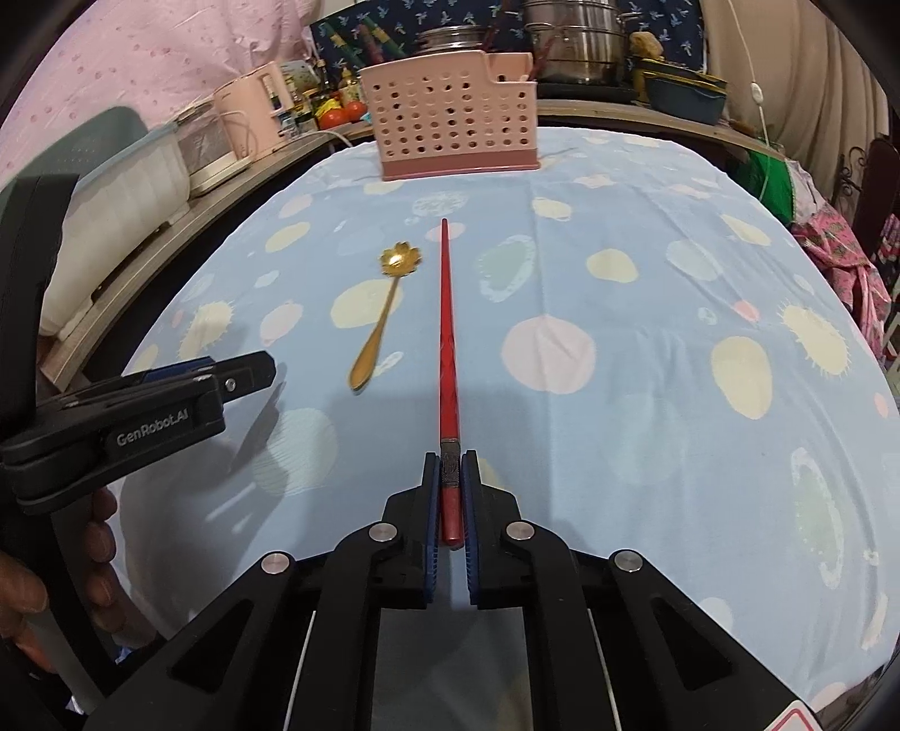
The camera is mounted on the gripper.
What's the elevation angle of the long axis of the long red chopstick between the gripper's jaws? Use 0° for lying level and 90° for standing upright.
2 deg
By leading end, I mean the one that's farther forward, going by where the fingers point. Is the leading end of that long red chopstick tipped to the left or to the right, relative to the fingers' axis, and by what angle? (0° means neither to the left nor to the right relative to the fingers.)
2 deg to the left
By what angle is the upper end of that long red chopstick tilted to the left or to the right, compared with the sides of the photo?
2 deg to the left
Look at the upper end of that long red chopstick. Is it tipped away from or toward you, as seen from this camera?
Away from me
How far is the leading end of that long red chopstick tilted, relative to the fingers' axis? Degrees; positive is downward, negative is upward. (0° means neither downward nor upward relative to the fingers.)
-34
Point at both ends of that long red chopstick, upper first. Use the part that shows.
(444, 218) and (453, 549)
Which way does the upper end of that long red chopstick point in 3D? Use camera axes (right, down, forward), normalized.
x=-0.02, y=-0.73, z=0.68
